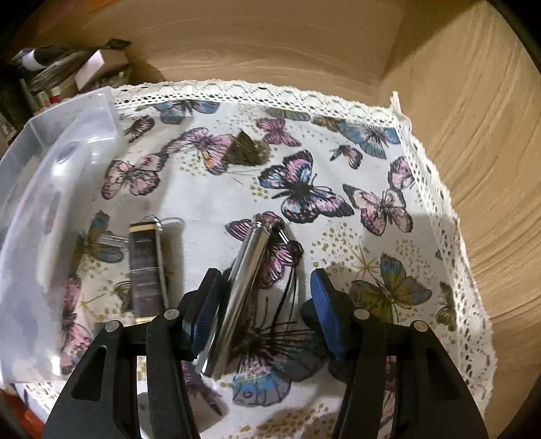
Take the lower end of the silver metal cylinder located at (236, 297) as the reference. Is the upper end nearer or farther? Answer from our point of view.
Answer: Farther
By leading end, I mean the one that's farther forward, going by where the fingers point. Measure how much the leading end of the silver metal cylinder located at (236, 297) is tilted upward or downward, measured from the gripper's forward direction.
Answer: Upward by 44 degrees
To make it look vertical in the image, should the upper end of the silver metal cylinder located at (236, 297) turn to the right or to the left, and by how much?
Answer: Turn it to the left by 19 degrees
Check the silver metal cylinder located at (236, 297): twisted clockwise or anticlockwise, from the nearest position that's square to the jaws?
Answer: Clockwise
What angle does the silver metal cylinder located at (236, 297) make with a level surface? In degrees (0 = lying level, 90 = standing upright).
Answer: 1 degree
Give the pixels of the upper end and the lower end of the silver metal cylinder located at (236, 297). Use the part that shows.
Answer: (265, 216) and (209, 376)
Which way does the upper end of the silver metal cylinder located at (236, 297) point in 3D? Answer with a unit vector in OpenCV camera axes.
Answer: x=0.27, y=-0.81, z=0.52
